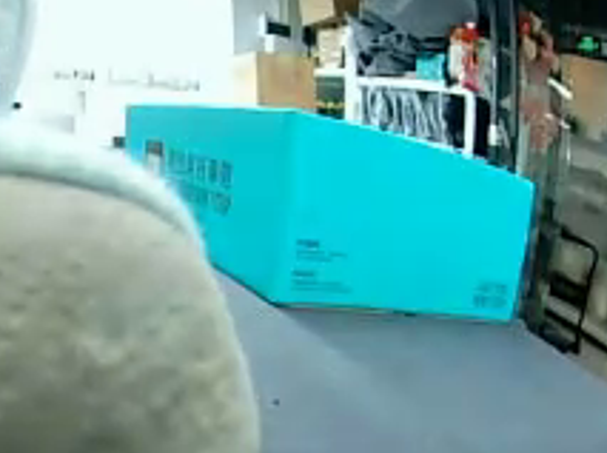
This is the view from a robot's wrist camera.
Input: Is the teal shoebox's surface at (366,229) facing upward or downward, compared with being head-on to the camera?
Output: downward
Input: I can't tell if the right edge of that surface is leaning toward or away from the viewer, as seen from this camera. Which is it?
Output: away from the viewer
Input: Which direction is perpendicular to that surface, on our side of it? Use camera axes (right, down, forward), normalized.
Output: x=0.54, y=0.21, z=-0.82
